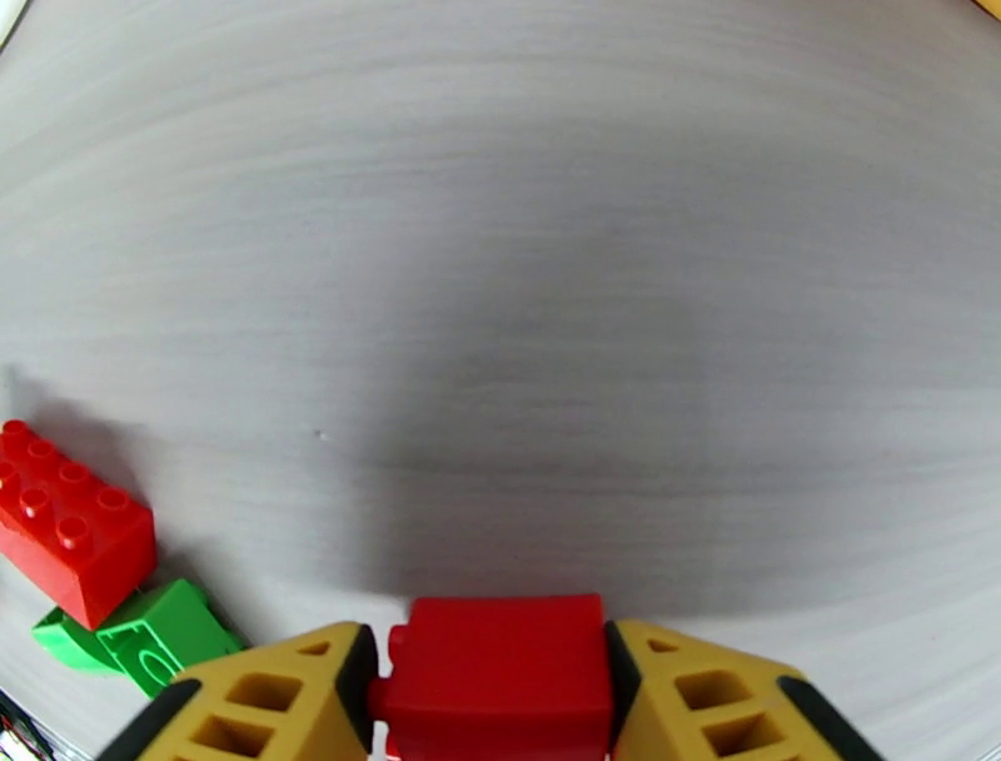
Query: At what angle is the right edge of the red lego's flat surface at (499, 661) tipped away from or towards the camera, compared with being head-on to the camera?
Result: towards the camera by 4°
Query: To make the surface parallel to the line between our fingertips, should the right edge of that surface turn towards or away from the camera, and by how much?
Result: turn it away from the camera by 2°
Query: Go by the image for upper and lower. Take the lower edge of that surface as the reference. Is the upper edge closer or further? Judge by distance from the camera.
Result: further
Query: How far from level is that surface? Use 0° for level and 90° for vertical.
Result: 89°
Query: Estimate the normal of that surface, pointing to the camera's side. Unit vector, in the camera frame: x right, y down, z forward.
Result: [-0.05, -0.97, -0.25]
